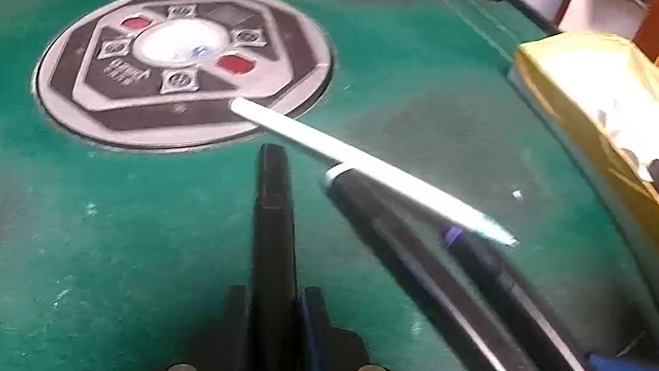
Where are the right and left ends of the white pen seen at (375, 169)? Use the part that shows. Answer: (516, 243) and (230, 102)
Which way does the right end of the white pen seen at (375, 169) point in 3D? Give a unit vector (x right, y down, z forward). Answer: [0.89, 0.44, -0.15]
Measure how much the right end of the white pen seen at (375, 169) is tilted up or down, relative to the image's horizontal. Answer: 26° down
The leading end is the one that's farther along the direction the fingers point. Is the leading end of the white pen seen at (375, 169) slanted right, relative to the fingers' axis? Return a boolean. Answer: False
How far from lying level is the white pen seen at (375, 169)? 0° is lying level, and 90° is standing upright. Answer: 0°
